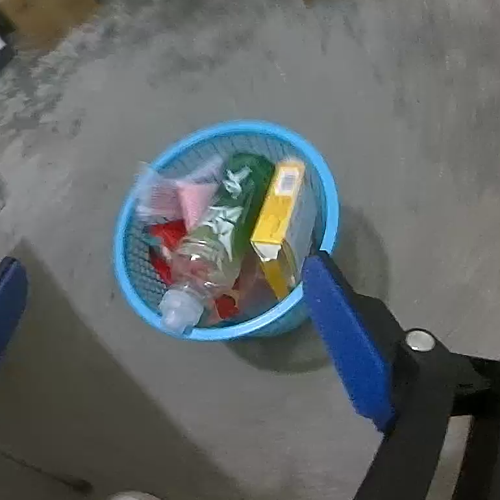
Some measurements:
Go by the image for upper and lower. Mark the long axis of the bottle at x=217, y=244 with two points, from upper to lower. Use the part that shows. x=258, y=154 and x=172, y=332
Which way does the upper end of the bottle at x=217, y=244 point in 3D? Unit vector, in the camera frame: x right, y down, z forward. x=0.36, y=-0.85, z=0.39
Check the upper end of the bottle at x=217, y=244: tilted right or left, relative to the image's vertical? right
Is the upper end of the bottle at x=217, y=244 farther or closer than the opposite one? farther
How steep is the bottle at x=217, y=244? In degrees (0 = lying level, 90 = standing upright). 9 degrees
